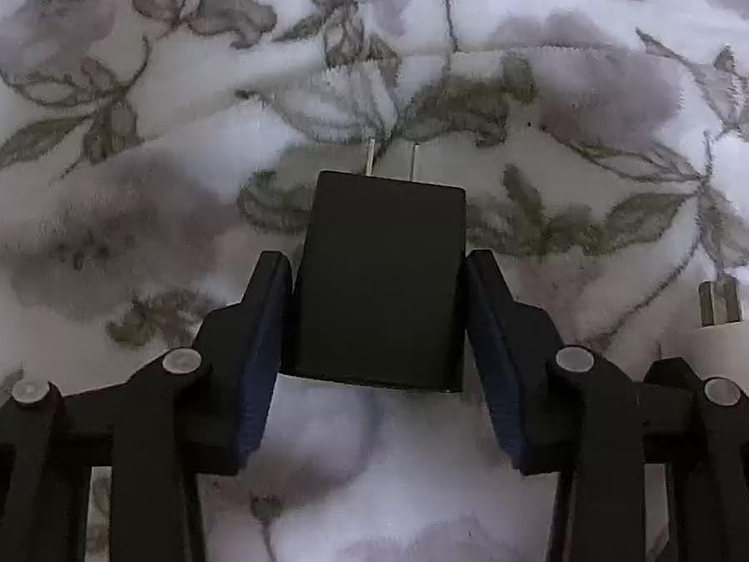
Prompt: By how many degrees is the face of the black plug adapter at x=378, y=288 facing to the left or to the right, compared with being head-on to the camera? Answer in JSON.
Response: {"direction": "right", "degrees": 4}

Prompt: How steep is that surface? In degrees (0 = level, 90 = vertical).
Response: 5 degrees.

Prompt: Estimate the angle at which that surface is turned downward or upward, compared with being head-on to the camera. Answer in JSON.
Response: {"direction": "up", "degrees": 12}

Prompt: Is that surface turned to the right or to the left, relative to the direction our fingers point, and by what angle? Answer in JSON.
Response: {"direction": "right", "degrees": 3}

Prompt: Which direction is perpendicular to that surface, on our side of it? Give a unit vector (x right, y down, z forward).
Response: x=0.05, y=-0.23, z=-0.97

